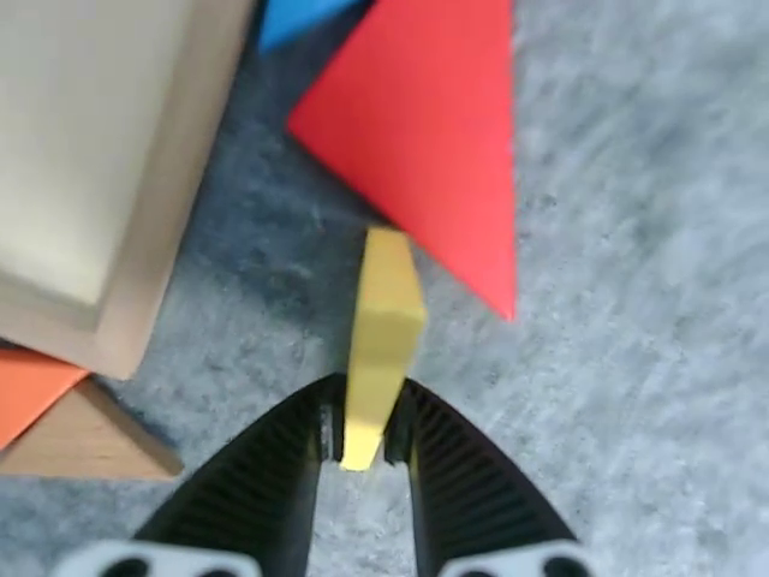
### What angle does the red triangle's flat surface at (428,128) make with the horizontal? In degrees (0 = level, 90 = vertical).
2 degrees

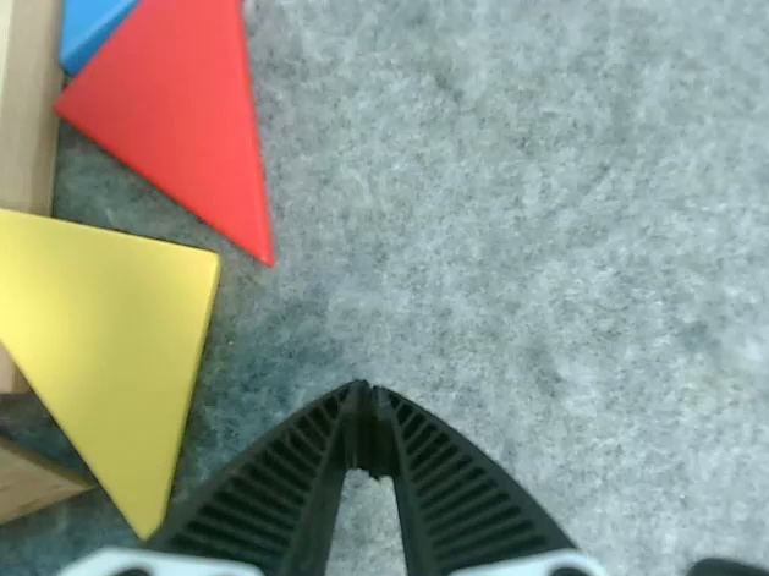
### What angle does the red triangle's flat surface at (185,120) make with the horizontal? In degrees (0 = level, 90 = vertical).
3 degrees

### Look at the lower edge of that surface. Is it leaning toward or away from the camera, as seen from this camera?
toward

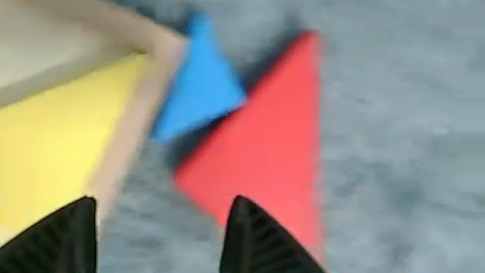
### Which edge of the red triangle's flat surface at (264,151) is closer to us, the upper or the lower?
upper

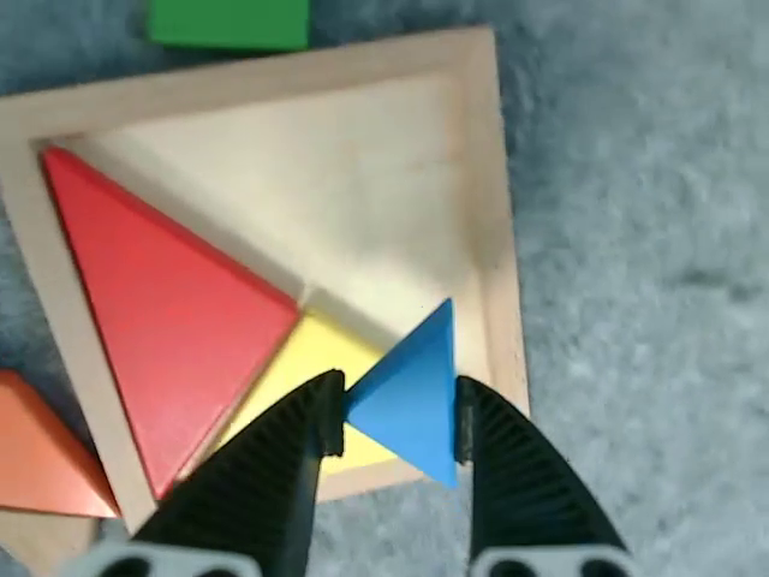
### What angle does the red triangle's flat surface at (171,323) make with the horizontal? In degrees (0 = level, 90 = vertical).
1 degree

